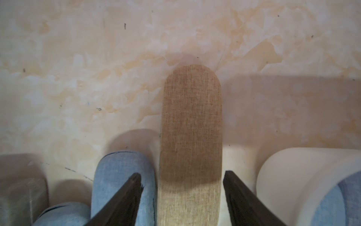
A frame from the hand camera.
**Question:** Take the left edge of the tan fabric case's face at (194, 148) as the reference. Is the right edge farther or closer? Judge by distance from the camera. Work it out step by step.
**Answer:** Normal (right, down, forward): x=0.08, y=-0.08, z=-0.99
Result: farther

